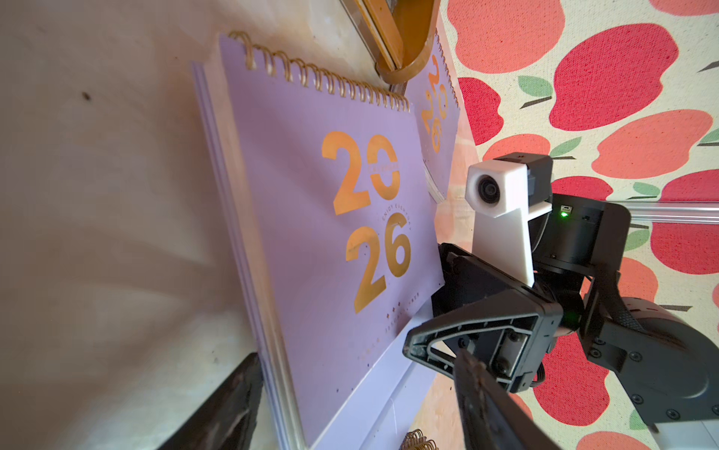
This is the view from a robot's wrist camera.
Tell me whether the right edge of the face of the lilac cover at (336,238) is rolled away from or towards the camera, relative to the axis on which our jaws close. away
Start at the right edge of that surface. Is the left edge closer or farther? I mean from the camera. closer
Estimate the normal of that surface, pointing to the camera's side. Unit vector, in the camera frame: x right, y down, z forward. (0.77, -0.01, -0.64)
